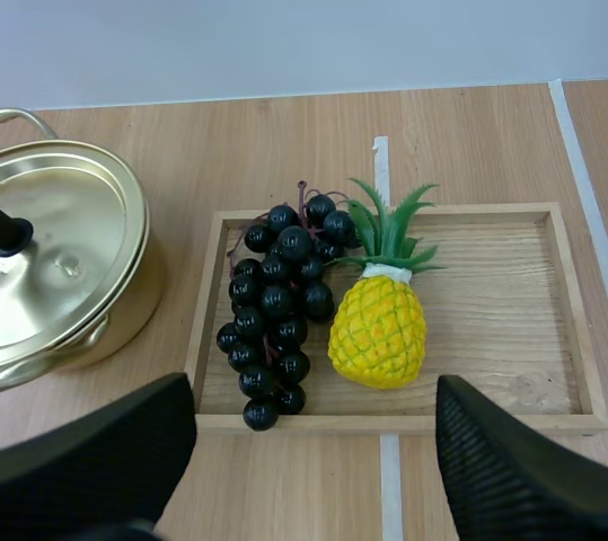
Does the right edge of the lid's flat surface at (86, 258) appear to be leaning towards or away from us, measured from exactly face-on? Towards
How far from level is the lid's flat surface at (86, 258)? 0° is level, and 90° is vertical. 5°
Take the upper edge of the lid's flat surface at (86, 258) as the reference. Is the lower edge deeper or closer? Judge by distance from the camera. Closer
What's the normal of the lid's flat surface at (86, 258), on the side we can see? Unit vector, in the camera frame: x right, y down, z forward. (-0.12, -0.46, -0.88)
